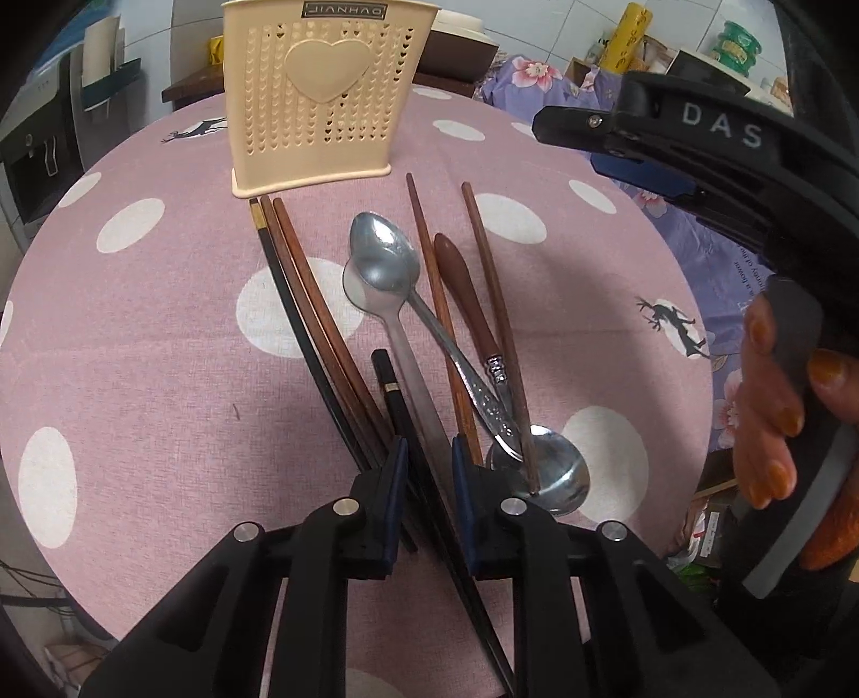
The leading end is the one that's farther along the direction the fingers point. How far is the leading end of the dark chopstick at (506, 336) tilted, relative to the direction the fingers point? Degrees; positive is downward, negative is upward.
-43
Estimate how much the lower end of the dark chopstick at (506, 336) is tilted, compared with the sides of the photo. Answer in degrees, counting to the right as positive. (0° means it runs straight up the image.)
13
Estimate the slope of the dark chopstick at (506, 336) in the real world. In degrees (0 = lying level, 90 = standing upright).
2 degrees
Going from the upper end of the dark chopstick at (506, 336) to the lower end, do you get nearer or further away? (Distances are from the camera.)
Nearer
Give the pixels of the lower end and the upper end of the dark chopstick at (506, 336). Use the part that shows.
(535, 493) and (464, 182)
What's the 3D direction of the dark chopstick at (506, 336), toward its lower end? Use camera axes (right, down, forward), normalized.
x=0.06, y=0.83, z=-0.55
